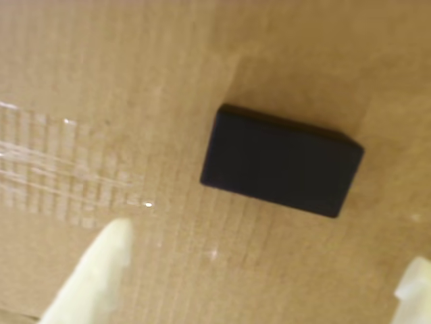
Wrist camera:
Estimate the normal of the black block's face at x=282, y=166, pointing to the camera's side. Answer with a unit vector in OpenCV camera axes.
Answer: [-0.05, 0.34, -0.94]
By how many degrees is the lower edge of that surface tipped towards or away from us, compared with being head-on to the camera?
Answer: 20 degrees away from us.
